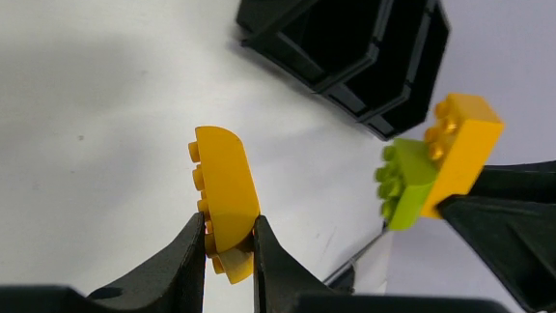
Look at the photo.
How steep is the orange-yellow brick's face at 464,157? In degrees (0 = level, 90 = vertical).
54 deg

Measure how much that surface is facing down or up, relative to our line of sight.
Down by 37 deg

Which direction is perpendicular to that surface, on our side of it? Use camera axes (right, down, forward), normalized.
(0.03, 0.55, -0.83)

